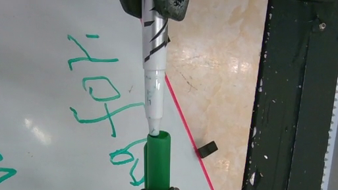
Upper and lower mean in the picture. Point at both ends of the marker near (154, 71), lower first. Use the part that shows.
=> (154, 135) and (154, 0)
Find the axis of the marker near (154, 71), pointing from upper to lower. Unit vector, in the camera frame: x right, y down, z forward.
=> x=-0.02, y=0.96, z=0.28
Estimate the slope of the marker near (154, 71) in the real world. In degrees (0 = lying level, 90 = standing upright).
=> 24 degrees
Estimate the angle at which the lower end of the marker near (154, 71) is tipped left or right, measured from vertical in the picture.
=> 0 degrees
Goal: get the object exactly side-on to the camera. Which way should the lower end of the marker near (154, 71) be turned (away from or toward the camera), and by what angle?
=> turn it 12 degrees toward the camera
